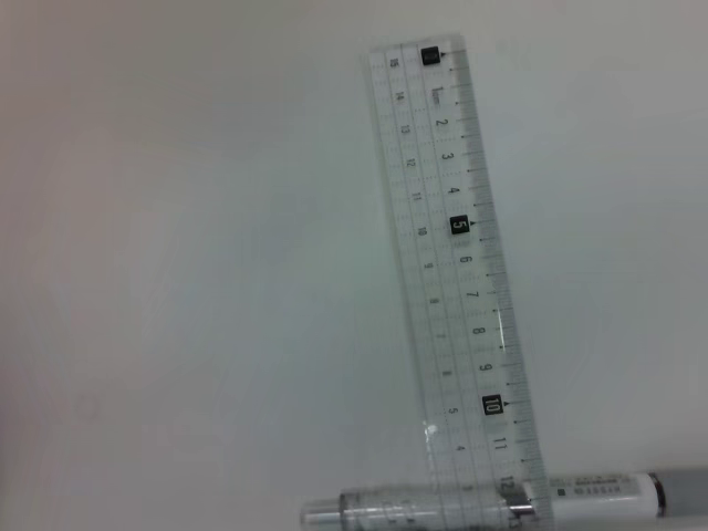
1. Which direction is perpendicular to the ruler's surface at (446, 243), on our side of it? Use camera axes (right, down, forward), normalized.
(-0.02, -0.08, -1.00)
